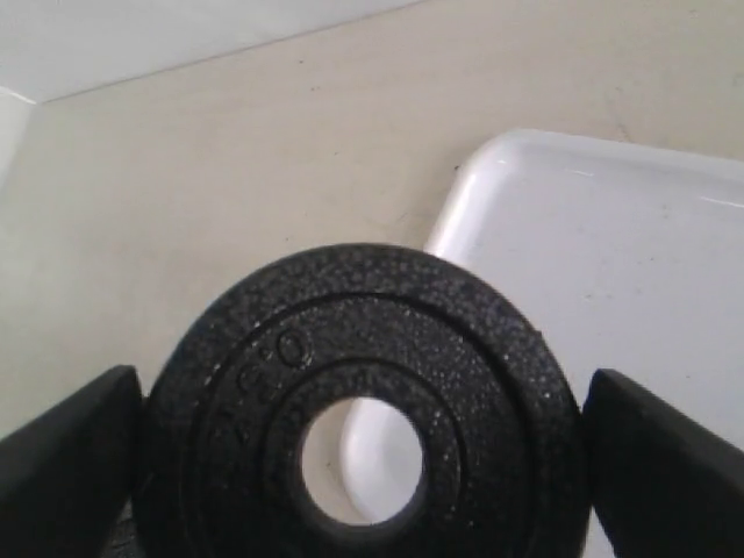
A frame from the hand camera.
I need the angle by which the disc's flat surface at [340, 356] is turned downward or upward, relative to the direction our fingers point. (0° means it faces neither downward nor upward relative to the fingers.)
33° upward
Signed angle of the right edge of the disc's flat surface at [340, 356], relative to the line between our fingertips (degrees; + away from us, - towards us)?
-2
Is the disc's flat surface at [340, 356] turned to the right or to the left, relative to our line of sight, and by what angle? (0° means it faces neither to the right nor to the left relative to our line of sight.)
4° to the left
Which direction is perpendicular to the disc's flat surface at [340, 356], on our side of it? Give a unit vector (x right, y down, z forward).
(-0.01, -0.17, -0.99)
